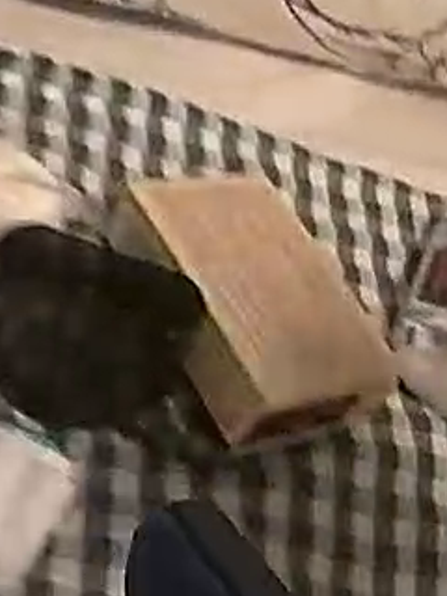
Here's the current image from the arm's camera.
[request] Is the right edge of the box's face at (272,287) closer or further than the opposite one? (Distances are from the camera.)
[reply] Further.
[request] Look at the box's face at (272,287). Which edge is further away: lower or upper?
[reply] Upper.
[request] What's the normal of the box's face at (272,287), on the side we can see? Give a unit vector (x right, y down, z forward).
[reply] (0.46, -0.65, -0.60)
